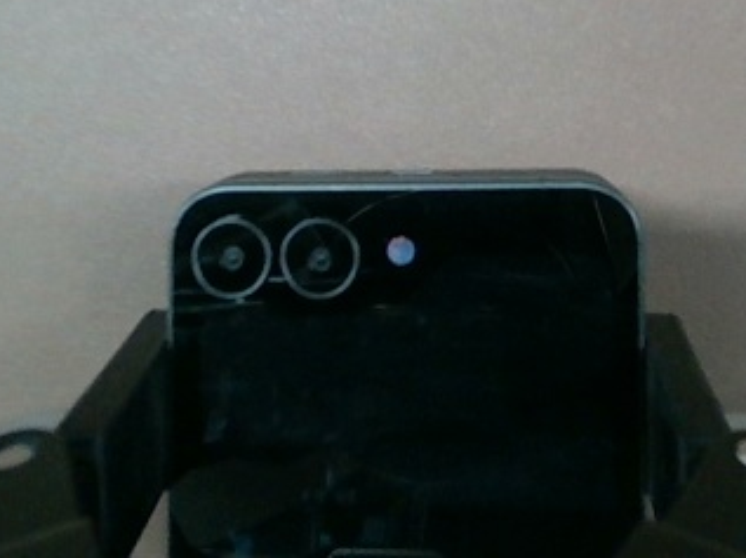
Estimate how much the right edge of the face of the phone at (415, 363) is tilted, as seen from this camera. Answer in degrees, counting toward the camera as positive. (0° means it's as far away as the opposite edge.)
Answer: 3
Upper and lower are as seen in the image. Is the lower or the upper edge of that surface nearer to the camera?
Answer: The upper edge
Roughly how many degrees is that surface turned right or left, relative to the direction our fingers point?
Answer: 1 deg right
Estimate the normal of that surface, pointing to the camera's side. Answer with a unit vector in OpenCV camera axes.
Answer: (-0.09, 0.24, -0.97)
